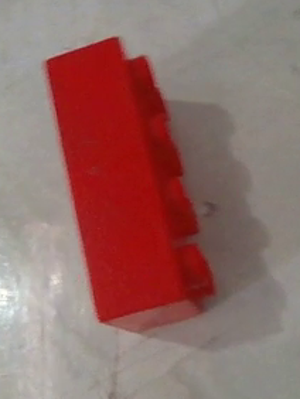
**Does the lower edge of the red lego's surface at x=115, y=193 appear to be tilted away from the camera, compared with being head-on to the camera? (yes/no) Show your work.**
Normal (right, down, forward): x=-0.23, y=-0.29, z=-0.93
Result: no

